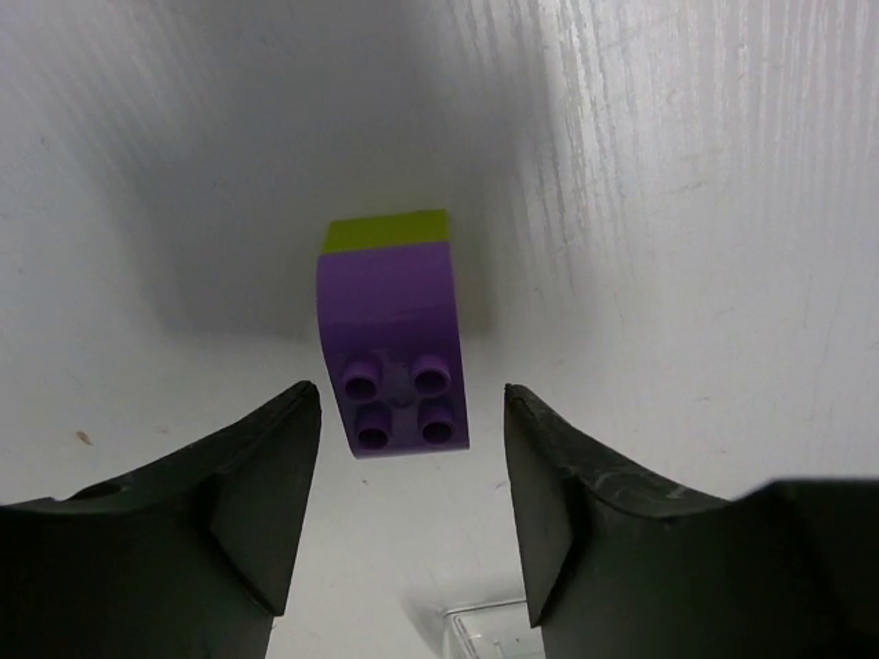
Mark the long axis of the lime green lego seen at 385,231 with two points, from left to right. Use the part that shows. 321,239 and 449,223
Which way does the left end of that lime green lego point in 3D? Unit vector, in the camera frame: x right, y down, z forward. (-0.99, 0.13, -0.04)
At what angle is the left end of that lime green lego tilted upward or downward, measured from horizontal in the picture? 7 degrees downward.
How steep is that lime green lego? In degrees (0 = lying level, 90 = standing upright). 4 degrees.
